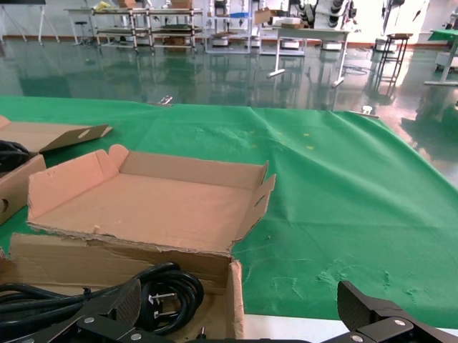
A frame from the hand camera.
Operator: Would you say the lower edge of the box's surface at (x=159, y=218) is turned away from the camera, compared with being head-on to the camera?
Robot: No
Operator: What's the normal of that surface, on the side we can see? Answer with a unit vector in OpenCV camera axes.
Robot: x=0.04, y=-0.94, z=-0.34
